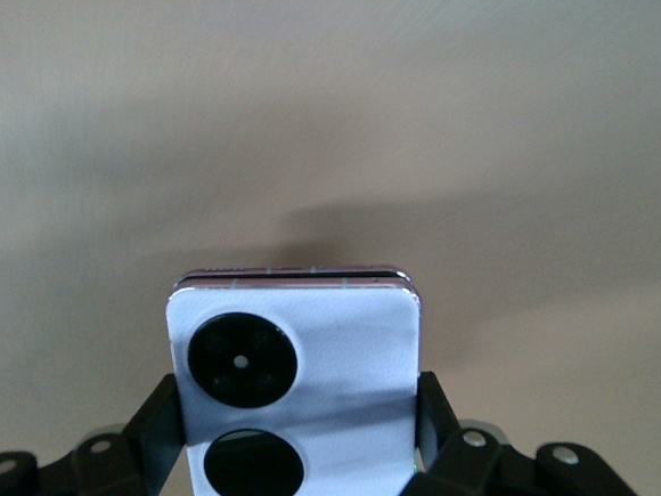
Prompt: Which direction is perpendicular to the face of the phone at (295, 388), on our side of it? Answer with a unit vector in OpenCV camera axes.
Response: (-0.01, 0.29, -0.96)

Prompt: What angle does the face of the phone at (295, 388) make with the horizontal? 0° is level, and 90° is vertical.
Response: 7 degrees

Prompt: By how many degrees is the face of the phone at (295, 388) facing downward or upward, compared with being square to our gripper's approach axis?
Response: 7 degrees down

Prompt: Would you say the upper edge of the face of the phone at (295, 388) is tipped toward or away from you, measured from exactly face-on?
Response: Toward

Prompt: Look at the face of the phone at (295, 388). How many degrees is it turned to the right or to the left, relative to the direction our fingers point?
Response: 1 degree left

